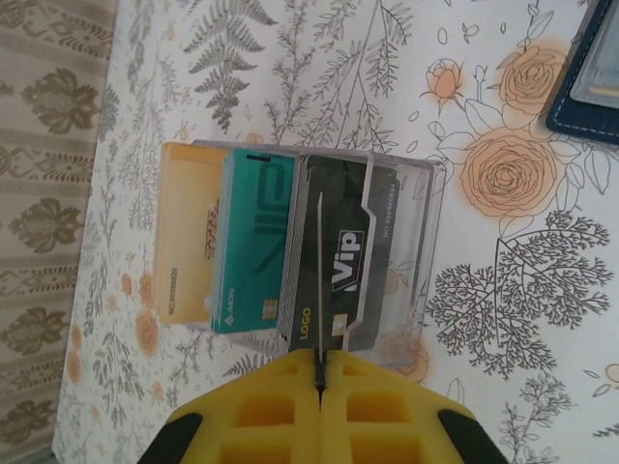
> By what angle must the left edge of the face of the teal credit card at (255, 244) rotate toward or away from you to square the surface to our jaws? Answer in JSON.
{"turn": "away", "degrees": 30}
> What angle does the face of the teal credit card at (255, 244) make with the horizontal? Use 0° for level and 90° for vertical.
67°
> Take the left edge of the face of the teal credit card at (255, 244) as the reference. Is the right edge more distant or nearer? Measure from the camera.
more distant
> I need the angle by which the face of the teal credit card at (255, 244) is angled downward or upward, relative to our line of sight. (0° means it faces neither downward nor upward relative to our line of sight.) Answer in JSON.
{"direction": "down", "degrees": 11}
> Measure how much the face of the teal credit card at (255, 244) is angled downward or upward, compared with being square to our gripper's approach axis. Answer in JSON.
{"direction": "up", "degrees": 15}
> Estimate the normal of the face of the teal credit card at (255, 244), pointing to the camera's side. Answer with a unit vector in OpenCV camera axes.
x=0.49, y=0.15, z=-0.86
